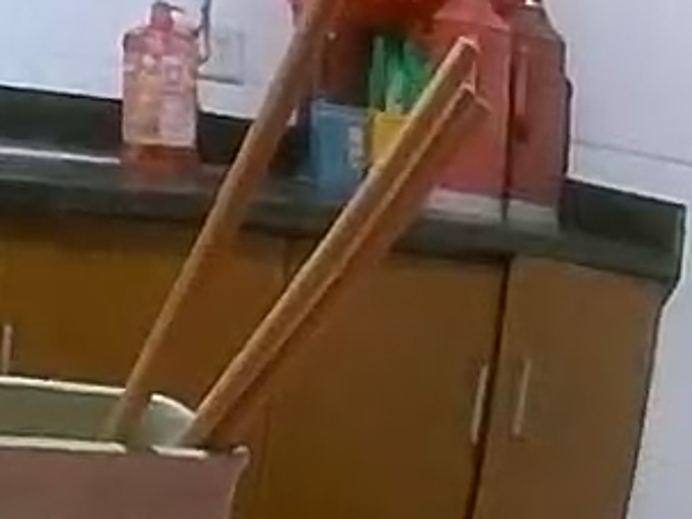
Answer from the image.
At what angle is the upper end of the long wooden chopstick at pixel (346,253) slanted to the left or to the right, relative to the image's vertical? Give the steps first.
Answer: Ends: upper (486,59); lower (196,444)
Result: 37 degrees right.
